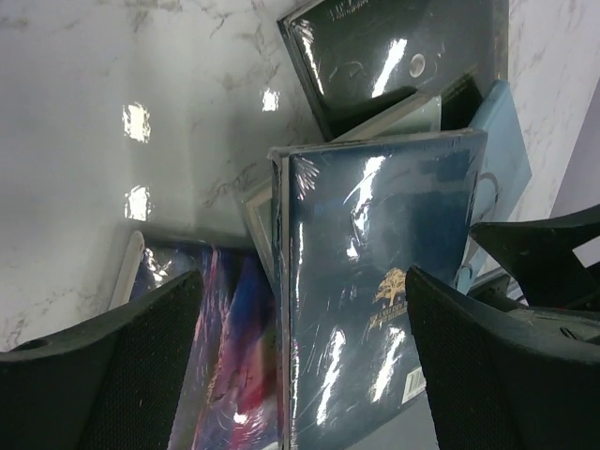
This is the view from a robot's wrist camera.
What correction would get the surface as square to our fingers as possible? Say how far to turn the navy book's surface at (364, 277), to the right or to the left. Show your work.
Normal (right, down, forward): (0.55, 0.32, -0.77)
Fingers: (0.01, -0.77, 0.64)
Result: Turn it left by 37 deg.

